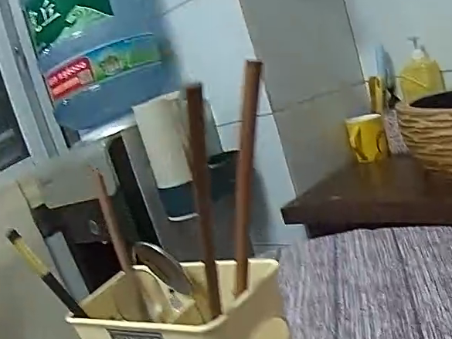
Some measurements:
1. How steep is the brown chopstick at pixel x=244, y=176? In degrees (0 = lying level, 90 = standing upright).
70°.
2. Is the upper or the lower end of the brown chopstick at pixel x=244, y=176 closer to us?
Upper.
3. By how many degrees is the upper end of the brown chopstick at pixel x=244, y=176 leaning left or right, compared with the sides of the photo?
Right by 3°.
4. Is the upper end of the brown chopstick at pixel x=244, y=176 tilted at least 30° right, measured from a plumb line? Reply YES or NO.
NO
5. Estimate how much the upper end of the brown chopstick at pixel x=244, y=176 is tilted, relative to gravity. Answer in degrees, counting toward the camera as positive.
1
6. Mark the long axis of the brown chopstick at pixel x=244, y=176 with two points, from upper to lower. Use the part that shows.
x=253, y=59 and x=240, y=295
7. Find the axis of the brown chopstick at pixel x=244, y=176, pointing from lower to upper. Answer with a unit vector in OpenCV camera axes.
x=0.03, y=-0.98, z=-0.18
